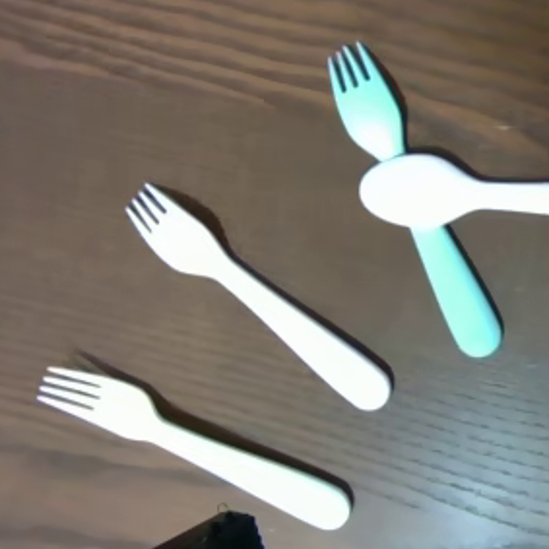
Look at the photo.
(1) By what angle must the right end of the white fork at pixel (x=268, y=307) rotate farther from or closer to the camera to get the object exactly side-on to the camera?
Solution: turn it farther from the camera by 21 deg
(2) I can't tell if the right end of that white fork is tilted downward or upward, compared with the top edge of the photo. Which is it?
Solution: down
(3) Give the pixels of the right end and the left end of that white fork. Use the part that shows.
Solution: (x=386, y=400) and (x=130, y=199)
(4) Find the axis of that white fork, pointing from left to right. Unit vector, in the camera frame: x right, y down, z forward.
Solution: [0.71, 0.60, -0.36]
